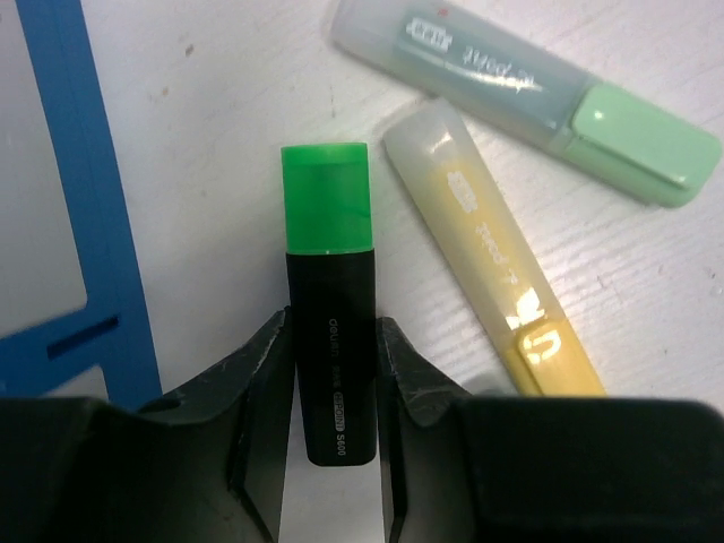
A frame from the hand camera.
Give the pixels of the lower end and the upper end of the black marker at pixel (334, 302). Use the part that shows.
(338, 465) and (330, 144)

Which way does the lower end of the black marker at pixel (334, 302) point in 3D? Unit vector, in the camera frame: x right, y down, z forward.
x=0.01, y=0.98, z=0.18

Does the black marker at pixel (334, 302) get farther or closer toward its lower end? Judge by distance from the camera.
farther

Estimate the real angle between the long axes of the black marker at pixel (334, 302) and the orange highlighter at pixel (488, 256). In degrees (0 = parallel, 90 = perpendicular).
29 degrees

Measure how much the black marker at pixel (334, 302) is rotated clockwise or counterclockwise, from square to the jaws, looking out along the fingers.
CCW by 1 degree

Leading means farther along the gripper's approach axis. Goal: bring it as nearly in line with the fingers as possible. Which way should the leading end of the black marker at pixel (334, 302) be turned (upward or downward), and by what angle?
turn it down by 50 degrees

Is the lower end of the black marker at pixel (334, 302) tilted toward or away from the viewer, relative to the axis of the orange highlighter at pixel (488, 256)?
away

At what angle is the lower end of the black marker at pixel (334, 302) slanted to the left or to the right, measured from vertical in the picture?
right by 1 degree

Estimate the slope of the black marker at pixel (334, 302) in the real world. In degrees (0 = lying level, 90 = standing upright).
1 degree

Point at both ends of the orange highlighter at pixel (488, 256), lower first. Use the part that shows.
(567, 409) and (413, 113)

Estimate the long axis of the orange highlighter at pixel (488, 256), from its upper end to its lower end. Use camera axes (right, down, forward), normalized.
x=0.46, y=0.89, z=-0.01

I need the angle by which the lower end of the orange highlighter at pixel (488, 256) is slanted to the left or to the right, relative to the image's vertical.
right by 27 degrees

